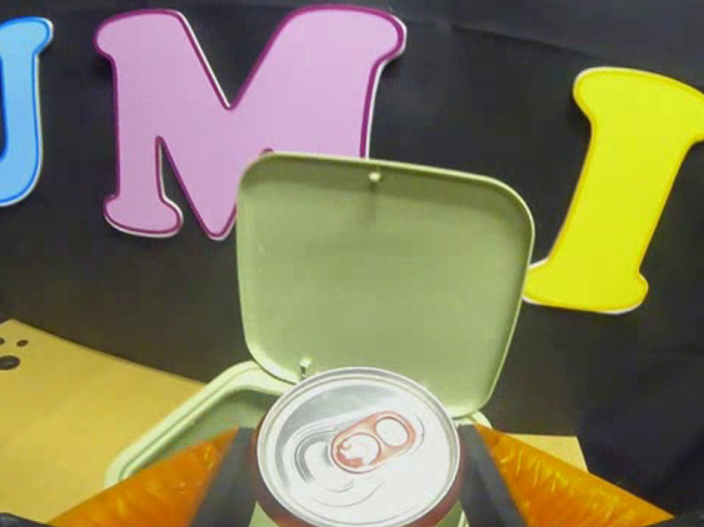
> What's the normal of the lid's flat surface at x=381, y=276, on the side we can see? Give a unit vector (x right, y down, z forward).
[-0.37, 0.38, -0.85]
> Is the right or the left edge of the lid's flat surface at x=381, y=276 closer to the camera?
Right
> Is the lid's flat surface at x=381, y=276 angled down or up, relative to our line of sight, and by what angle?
25 degrees down
